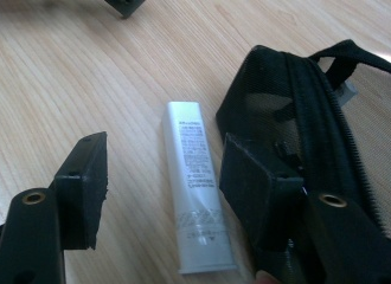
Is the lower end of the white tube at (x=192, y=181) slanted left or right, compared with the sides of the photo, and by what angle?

9° right

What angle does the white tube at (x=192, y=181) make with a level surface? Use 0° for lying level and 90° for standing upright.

2°

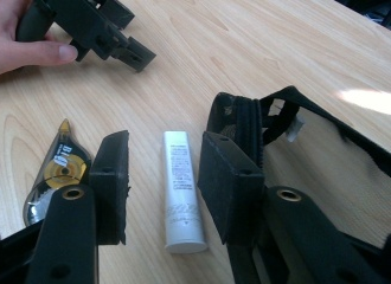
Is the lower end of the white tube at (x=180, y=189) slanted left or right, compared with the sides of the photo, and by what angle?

5° right

